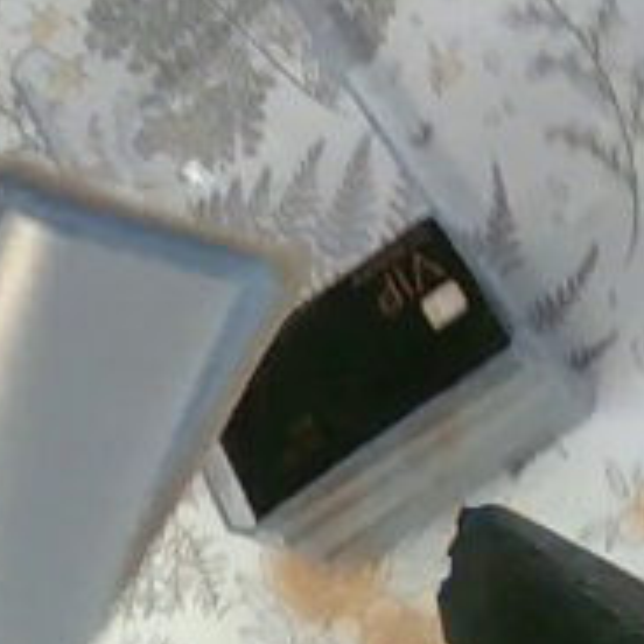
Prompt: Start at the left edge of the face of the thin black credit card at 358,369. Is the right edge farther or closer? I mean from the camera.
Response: closer

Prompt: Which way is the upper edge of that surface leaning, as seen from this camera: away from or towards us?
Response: away

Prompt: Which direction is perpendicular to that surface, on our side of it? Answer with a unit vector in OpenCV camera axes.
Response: (-0.45, -0.33, -0.83)

